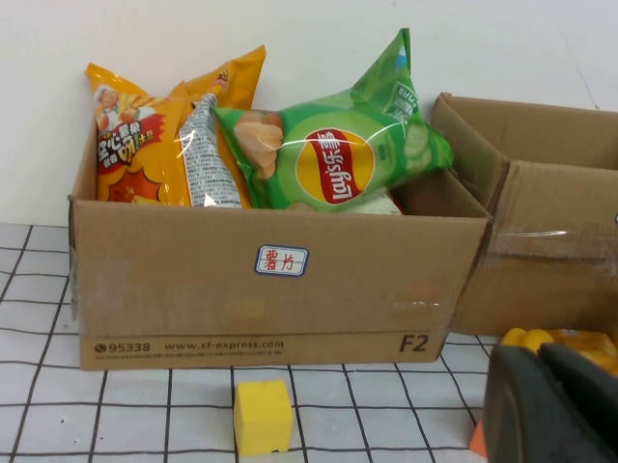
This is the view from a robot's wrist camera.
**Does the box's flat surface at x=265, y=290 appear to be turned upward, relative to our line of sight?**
No

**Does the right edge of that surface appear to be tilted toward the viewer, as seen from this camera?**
No

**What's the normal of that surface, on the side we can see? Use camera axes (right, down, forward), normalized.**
[0.22, 0.54, -0.81]

